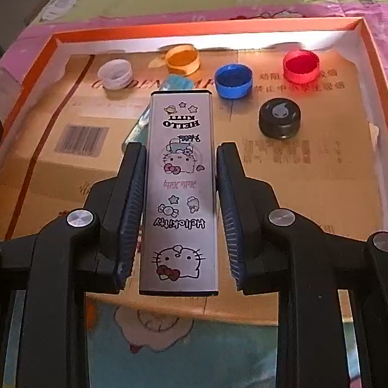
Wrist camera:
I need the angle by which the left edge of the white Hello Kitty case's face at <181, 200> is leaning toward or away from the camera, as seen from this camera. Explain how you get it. Normal (right, down, forward): x=-0.03, y=-0.32, z=-0.95
Result: Away by 4 degrees.
